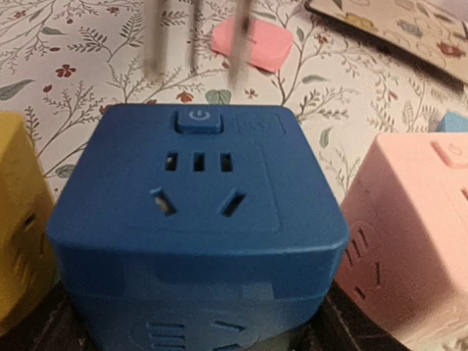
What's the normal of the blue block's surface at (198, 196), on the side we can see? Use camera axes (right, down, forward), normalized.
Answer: (0.09, -0.68, -0.73)
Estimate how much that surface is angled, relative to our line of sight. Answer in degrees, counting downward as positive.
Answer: -39
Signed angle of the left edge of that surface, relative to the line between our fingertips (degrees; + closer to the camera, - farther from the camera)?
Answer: 1
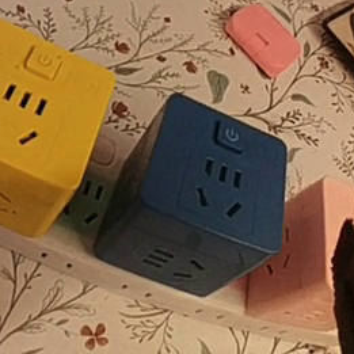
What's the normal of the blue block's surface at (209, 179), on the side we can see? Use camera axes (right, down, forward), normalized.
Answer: (0.40, -0.46, -0.79)
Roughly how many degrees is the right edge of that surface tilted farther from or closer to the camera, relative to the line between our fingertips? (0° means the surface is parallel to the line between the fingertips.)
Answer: 21 degrees farther from the camera
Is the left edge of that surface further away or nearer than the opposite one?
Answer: nearer
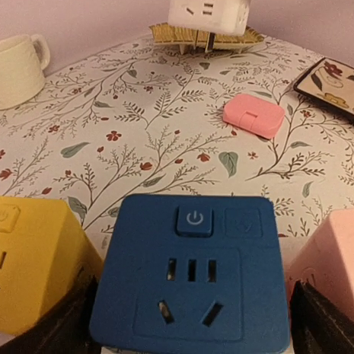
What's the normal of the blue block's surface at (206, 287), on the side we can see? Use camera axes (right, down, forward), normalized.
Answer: (-0.07, -0.70, -0.71)
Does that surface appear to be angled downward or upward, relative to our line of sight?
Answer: upward
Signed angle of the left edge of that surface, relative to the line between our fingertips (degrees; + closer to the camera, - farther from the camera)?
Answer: -1
